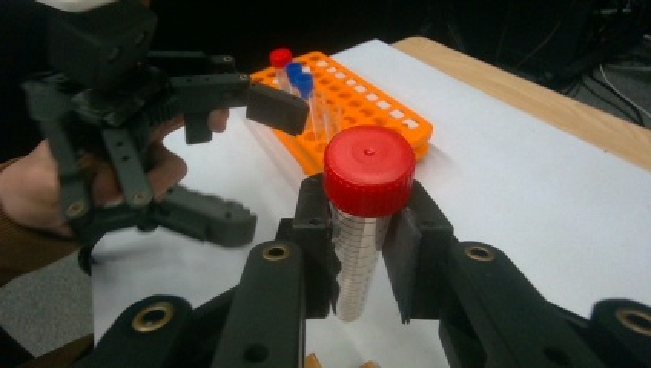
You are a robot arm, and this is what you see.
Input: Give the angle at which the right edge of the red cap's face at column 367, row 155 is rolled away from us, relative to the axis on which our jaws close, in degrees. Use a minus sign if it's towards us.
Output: -1
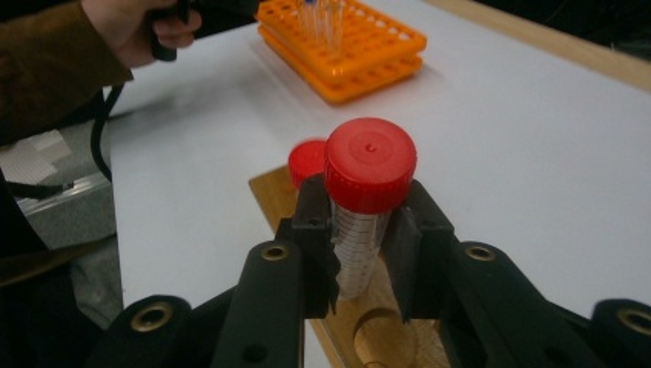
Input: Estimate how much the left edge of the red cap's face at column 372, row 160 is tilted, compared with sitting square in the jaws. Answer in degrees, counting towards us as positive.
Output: -1
